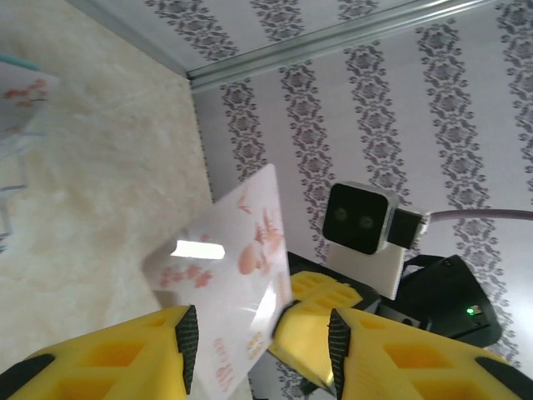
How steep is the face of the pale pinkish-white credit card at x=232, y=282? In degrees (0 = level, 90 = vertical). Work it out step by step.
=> Normal (right, down, forward): (0.74, 0.15, -0.66)
Up: (0.96, -0.18, -0.23)
Result: 34°.
